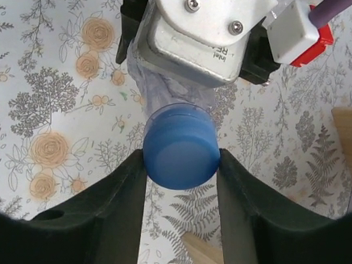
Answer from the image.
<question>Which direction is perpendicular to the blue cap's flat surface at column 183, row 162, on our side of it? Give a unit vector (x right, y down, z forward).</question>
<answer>(0.08, 0.51, -0.86)</answer>
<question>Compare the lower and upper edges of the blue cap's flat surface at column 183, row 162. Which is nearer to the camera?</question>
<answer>the upper edge</answer>
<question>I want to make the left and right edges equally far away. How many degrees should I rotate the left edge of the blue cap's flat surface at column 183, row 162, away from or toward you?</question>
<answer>turn it away from me by 7°</answer>
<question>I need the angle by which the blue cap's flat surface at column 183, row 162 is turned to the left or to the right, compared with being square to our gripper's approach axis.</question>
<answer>to the right by 7°</answer>
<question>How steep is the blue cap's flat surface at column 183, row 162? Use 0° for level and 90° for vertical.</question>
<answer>35°</answer>
